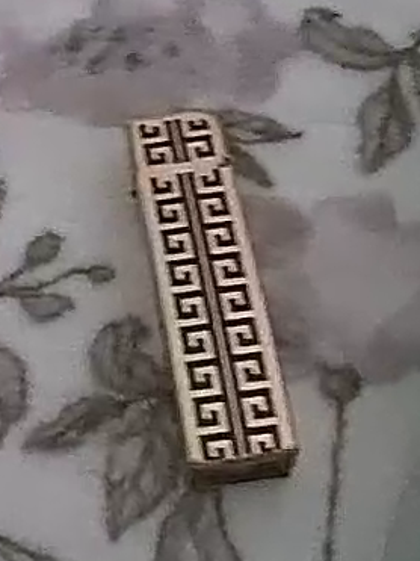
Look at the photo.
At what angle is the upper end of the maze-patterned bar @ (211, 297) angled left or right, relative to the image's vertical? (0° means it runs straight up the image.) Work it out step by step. Ends: upper (169, 113); lower (249, 484)
Result: 12° left
